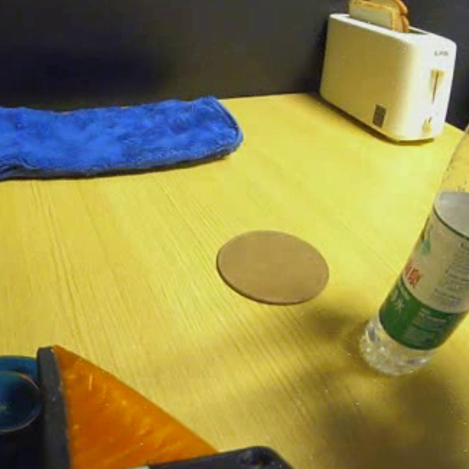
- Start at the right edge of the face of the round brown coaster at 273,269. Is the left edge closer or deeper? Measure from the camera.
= closer
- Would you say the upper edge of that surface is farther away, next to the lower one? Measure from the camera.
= yes
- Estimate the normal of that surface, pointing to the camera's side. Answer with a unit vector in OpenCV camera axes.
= (0.20, -0.78, -0.59)
